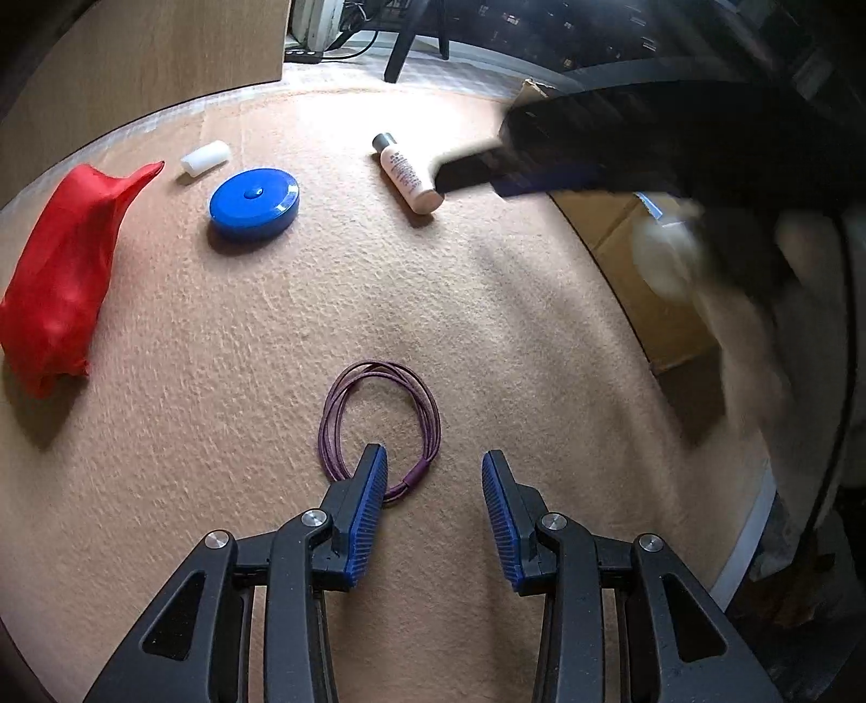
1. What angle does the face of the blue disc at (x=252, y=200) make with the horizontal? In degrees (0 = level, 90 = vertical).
3 deg
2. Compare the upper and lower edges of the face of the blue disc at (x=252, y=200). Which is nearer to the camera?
the lower edge
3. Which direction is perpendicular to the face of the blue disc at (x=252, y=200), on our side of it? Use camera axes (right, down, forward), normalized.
(0.31, -0.35, -0.88)
